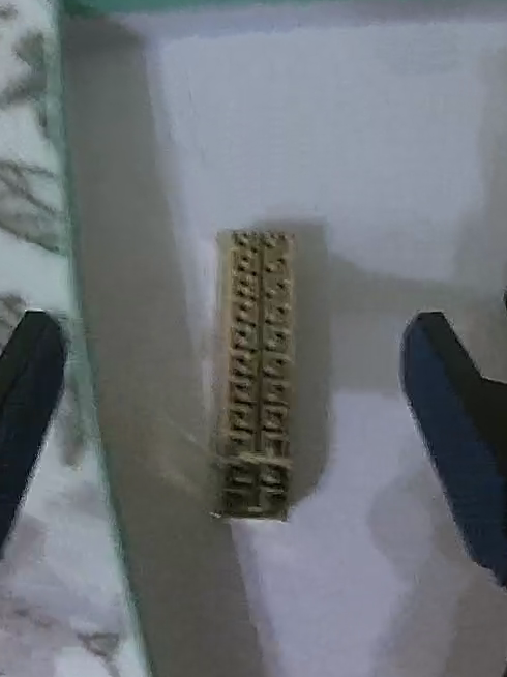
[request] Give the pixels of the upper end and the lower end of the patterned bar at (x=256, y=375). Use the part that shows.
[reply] (x=255, y=229) and (x=255, y=520)
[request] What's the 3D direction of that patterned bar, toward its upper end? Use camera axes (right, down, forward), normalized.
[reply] (0.00, -0.97, 0.22)
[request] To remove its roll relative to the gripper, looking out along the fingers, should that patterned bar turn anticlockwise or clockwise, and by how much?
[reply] Turn it anticlockwise by 1°
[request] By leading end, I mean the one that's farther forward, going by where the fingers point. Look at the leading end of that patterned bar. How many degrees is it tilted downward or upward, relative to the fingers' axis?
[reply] Up by 46°
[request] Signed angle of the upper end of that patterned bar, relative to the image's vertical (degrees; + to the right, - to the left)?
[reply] 0
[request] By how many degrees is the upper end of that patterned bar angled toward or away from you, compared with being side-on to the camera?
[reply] Away by 10°
